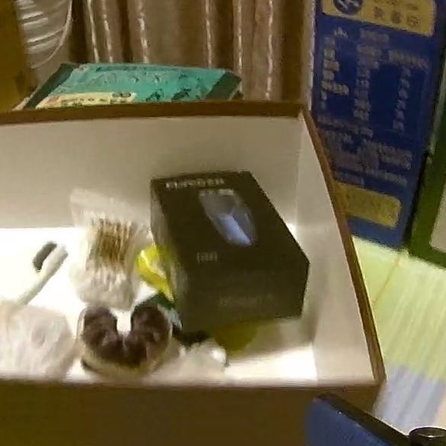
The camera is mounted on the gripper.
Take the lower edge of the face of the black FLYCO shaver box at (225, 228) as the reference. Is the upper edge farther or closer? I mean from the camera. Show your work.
Normal (right, down, forward): (0.03, -0.84, -0.55)
Result: Farther.
